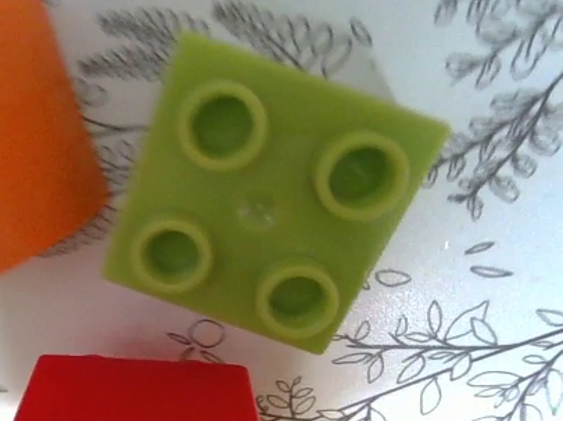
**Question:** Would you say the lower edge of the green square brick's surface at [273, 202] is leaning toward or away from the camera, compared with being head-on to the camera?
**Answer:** away from the camera

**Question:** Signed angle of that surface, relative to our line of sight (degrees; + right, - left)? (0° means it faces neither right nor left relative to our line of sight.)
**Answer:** 5

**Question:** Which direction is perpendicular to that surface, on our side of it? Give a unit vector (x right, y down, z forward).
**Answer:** (0.09, 0.25, -0.96)

